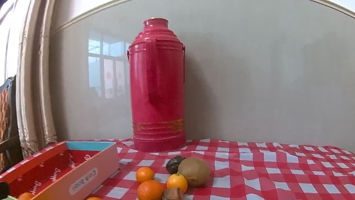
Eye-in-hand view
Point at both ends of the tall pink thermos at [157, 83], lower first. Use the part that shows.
[162, 151] and [156, 17]
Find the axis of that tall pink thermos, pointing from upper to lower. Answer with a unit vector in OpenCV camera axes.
(0.04, 1.00, 0.09)
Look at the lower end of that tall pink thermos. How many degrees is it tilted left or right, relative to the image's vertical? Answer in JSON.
{"direction": "right", "degrees": 3}
